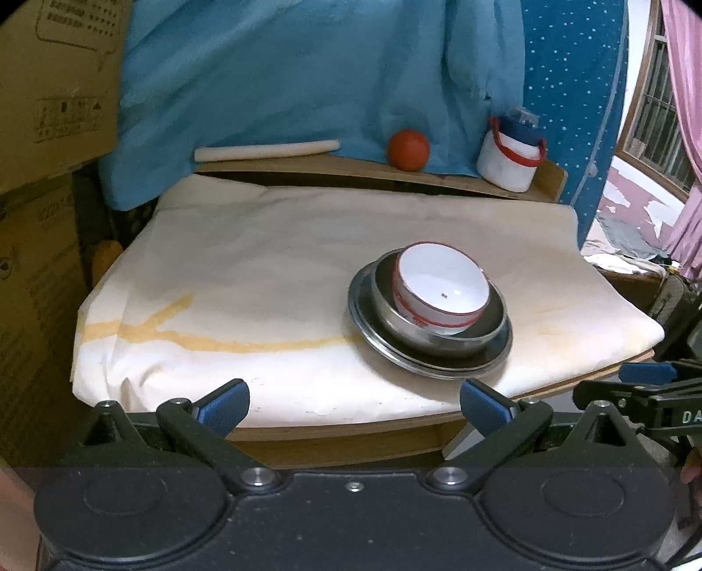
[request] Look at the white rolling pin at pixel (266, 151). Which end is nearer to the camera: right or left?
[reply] The left end.
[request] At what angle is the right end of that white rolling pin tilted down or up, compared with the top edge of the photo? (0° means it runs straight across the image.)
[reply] 4° up.
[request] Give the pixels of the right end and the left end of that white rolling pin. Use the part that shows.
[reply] (339, 148) and (194, 159)
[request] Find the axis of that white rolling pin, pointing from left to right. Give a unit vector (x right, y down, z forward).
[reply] [0.84, -0.21, 0.50]
